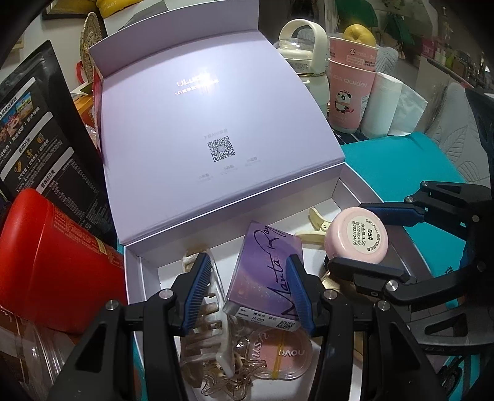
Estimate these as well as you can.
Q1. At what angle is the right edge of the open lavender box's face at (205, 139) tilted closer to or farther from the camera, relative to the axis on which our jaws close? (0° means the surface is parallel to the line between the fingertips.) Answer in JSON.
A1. {"direction": "farther", "degrees": 5}

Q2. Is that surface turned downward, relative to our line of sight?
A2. No

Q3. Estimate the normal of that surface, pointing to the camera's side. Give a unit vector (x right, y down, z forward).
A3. [0.10, -0.15, -0.98]

